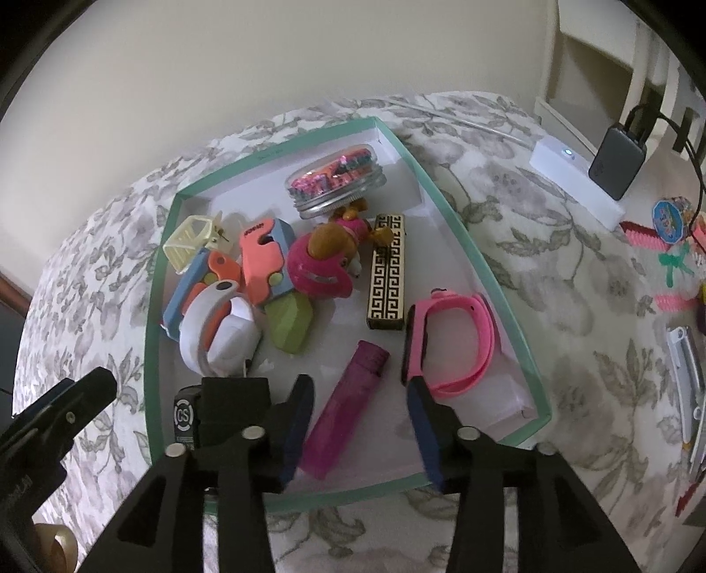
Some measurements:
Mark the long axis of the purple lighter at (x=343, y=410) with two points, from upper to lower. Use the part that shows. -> (x=375, y=344) and (x=310, y=475)
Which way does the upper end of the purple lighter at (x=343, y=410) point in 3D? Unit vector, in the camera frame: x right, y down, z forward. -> x=0.43, y=-0.83, z=0.36
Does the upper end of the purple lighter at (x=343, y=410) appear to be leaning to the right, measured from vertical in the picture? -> yep
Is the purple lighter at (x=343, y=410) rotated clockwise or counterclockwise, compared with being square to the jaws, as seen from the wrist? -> clockwise
